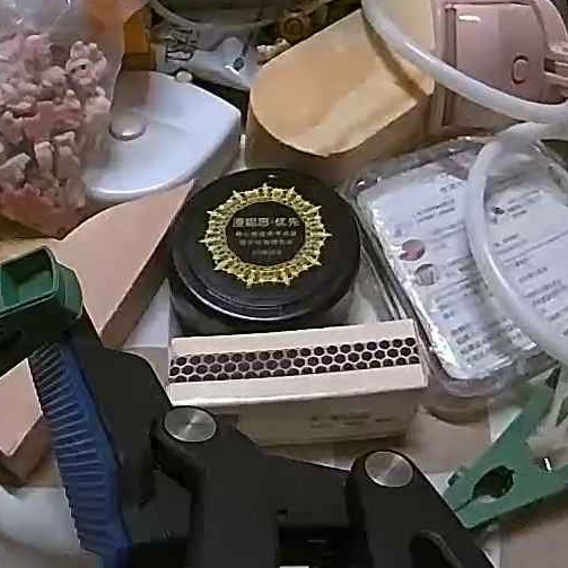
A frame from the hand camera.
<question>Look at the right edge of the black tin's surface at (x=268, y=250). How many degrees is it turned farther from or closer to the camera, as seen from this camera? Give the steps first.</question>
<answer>Normal (right, down, forward): x=0.05, y=-0.56, z=-0.82
Result: farther by 2°</answer>
